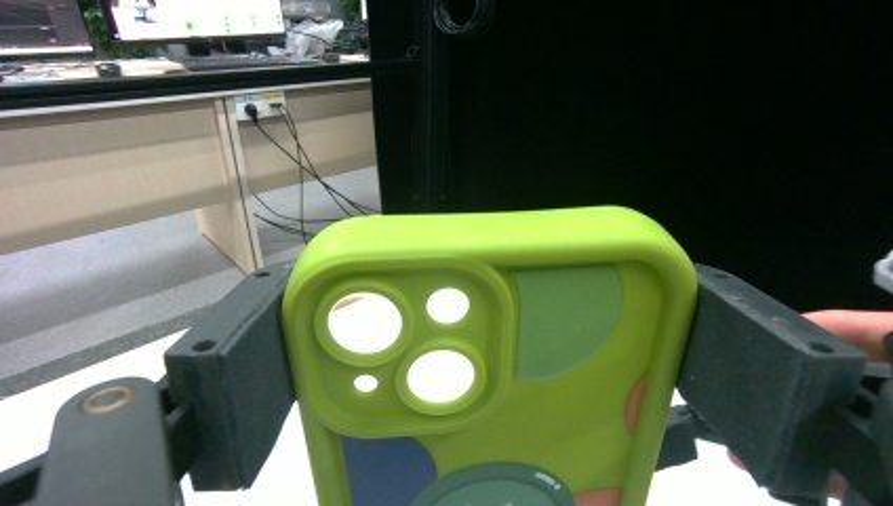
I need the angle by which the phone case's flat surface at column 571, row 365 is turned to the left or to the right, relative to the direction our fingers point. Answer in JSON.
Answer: {"direction": "right", "degrees": 4}
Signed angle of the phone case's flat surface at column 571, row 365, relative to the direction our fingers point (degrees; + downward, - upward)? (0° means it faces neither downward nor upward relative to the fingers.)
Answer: 2
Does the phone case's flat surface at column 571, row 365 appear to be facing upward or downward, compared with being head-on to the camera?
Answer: Down.
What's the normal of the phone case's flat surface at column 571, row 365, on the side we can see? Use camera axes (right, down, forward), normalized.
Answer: x=0.07, y=0.33, z=-0.94
